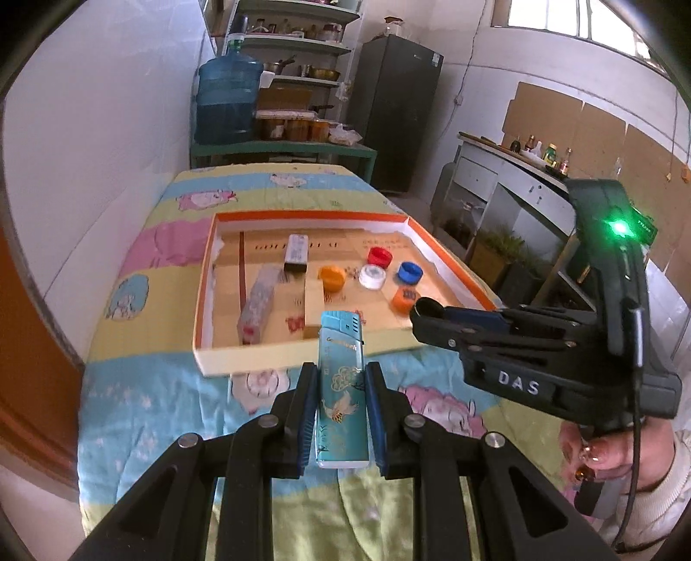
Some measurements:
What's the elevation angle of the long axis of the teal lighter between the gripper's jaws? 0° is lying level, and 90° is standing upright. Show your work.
Ends: lower column 341, row 468; upper column 343, row 311
Axis, upper to lower (right, down, forward): (0.00, 0.71, -0.70)
Up: (0.18, -0.78, -0.59)
Result: 8 deg
